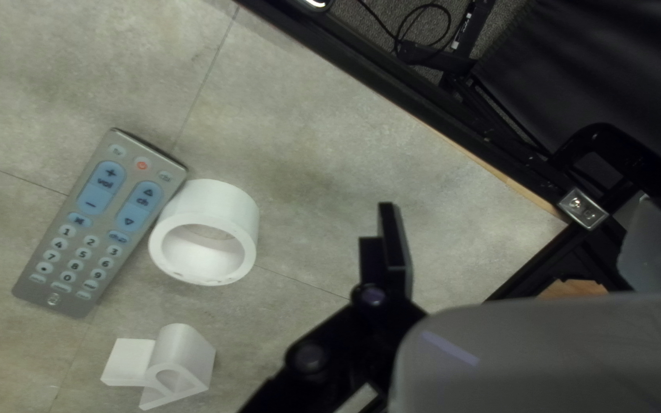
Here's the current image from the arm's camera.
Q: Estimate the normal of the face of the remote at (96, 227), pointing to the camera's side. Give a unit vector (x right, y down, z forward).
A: (0.08, 0.53, -0.85)
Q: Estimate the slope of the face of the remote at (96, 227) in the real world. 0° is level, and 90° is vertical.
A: 4 degrees
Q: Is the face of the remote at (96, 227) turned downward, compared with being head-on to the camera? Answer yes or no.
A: yes
